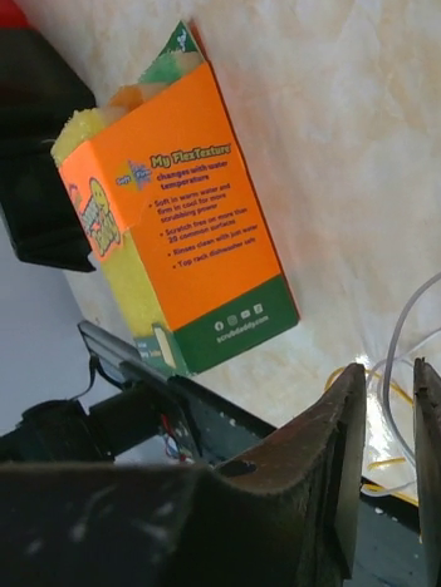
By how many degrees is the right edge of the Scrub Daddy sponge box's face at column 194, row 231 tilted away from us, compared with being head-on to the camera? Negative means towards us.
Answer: 21
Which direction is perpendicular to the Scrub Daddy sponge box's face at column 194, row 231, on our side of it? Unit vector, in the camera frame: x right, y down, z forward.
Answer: x=0.39, y=-0.02, z=-0.92
